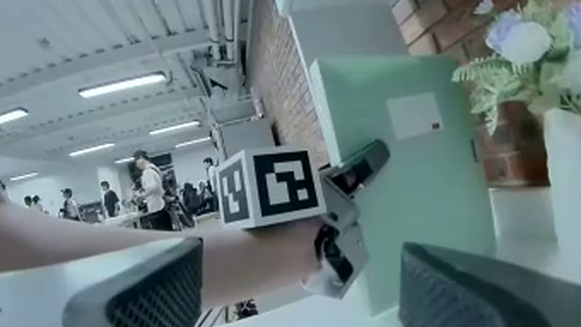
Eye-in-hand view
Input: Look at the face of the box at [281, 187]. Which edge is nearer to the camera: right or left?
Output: The left edge.
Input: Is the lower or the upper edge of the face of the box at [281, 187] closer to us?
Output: The lower edge.
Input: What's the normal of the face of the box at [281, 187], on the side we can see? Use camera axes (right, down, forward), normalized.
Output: (0.30, -0.24, -0.92)
